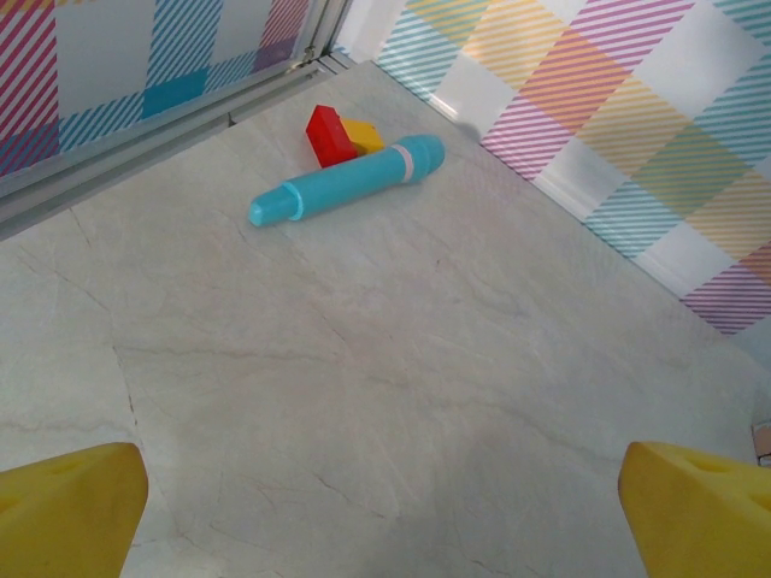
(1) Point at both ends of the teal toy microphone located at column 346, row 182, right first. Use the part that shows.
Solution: column 444, row 147 and column 248, row 216
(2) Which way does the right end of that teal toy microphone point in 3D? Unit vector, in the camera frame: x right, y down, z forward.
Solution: x=0.65, y=-0.39, z=0.65
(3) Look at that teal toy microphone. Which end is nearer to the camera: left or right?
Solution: left
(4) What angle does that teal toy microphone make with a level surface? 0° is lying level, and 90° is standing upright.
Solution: 4°
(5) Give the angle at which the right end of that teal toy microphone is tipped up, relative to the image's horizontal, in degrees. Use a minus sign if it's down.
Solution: 19
